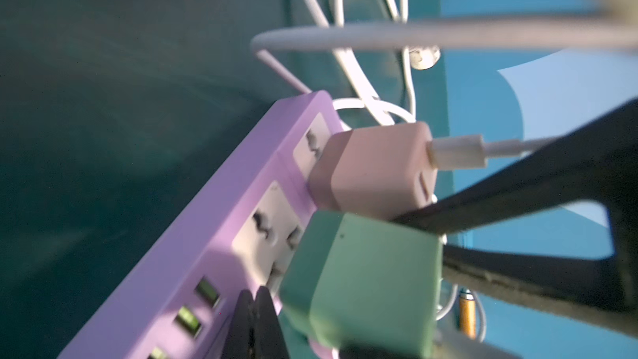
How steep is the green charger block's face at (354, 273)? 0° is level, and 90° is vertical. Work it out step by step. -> Normal (right, down, forward): x=0.03, y=-0.53, z=-0.85
Up: x=0.84, y=0.03, z=-0.54
Result: 62 degrees
